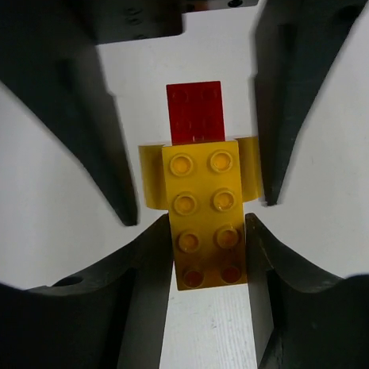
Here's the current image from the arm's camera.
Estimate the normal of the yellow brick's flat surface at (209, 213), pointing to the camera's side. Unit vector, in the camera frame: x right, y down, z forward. (-0.04, 0.13, -0.99)
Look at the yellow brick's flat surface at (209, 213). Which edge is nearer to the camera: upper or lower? upper
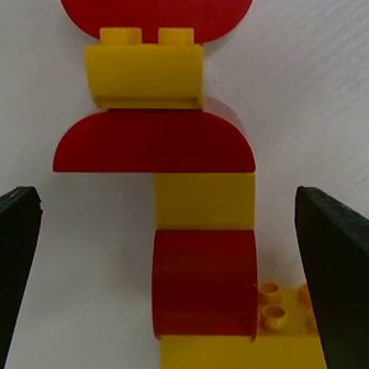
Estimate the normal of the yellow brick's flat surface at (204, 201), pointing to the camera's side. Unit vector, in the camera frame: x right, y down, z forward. (-0.03, 0.44, -0.90)
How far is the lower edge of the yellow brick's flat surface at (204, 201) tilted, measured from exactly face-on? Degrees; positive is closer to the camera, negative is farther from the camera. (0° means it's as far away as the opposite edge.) -28
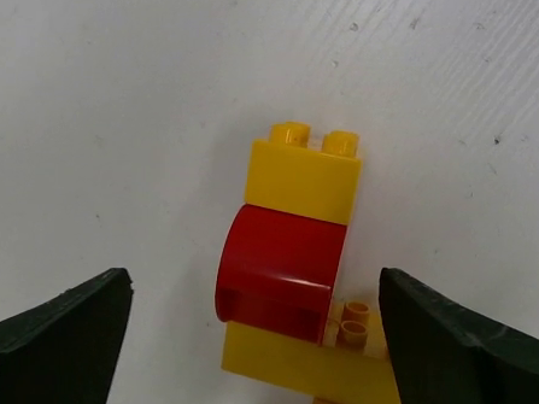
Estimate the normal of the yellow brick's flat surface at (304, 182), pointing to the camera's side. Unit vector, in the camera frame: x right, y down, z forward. (-0.17, 0.01, -0.99)
